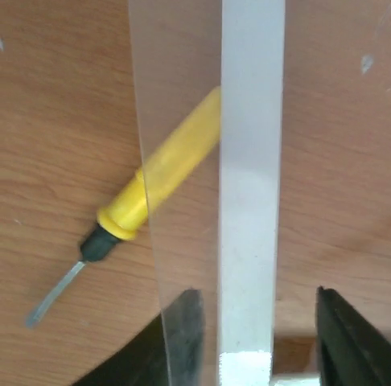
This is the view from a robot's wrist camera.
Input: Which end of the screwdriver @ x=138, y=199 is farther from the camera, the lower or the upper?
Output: Lower
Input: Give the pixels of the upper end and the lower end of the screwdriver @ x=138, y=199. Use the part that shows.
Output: x=230, y=98 and x=25, y=325
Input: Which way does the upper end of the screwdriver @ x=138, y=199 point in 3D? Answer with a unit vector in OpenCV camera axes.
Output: [0.63, -0.65, -0.42]
